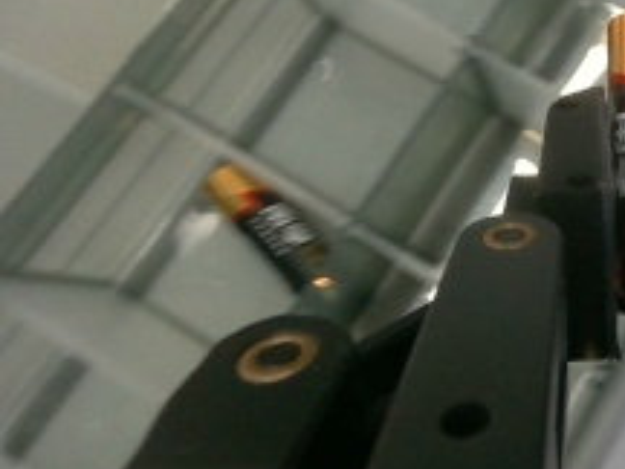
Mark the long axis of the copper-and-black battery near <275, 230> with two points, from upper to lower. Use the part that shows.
<218, 168> and <329, 289>

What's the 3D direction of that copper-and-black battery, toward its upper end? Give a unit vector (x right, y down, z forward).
x=-0.60, y=-0.71, z=0.35

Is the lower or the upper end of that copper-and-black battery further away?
Upper.

